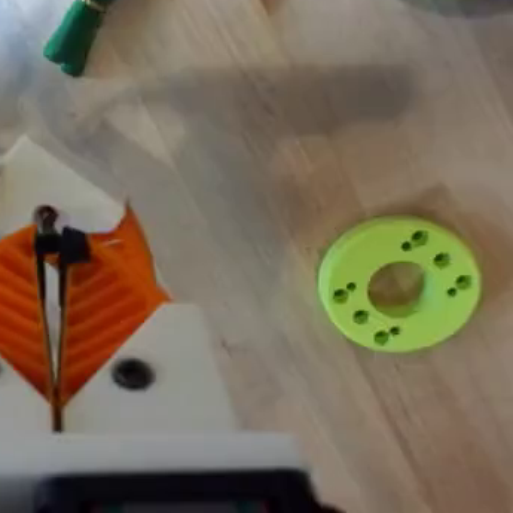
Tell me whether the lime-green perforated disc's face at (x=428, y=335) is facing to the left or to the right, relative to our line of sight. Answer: right
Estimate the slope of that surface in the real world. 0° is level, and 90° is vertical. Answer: 2 deg
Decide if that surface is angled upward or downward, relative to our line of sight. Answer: down
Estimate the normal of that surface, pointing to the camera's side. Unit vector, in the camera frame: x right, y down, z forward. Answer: [0.12, 0.19, -0.97]
